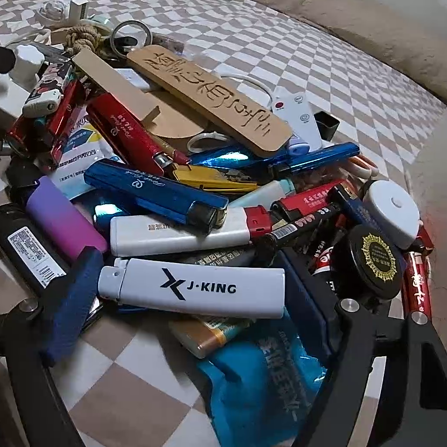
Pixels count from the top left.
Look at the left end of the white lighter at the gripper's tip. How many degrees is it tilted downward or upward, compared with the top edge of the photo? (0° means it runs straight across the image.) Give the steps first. Ends: left x=99, y=276; right x=284, y=294
Result: Upward by 6°
